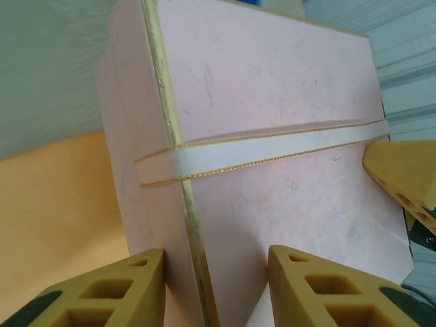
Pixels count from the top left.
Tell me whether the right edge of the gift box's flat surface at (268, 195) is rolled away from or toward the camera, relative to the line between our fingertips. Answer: Away from the camera.
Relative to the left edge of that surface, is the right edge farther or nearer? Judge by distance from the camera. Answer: Farther.
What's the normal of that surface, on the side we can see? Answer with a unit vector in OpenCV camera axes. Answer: (0.60, -0.07, -0.79)
